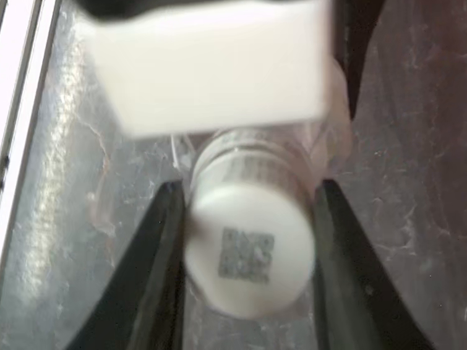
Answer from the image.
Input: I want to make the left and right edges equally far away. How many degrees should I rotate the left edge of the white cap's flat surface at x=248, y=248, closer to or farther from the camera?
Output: turn it closer to the camera by 4 deg
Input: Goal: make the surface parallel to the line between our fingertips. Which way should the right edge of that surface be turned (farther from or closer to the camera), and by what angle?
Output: turn it farther from the camera by 3 deg
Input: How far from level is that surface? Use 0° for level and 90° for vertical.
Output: 22 deg
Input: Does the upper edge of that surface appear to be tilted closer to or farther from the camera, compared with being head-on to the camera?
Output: closer
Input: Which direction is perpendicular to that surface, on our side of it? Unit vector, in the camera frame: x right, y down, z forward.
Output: (-0.08, 0.52, -0.85)
